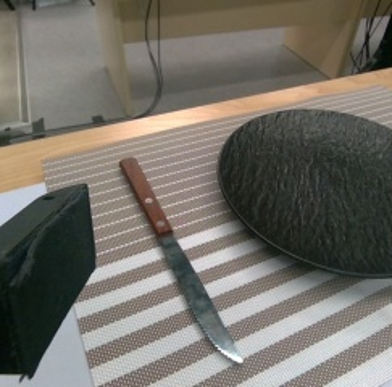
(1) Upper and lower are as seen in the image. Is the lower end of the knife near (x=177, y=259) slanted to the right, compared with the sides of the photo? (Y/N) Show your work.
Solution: Ends: lower (x=232, y=368); upper (x=126, y=158)
Result: Y
